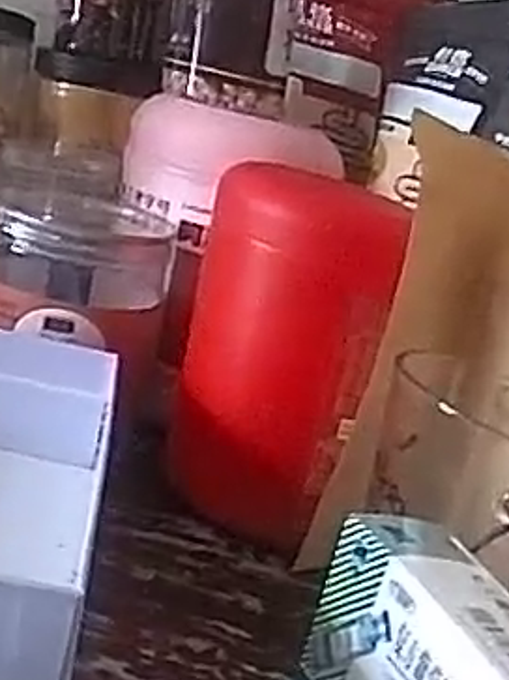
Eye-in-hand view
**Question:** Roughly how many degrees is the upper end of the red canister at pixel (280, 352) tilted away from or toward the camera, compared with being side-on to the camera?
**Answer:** 13 deg toward

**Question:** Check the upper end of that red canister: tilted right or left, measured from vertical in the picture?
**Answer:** Right

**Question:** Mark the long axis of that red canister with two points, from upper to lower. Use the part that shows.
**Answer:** (322, 173) and (231, 531)

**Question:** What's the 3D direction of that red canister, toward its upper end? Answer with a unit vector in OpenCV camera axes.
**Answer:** [0.27, -0.94, -0.22]

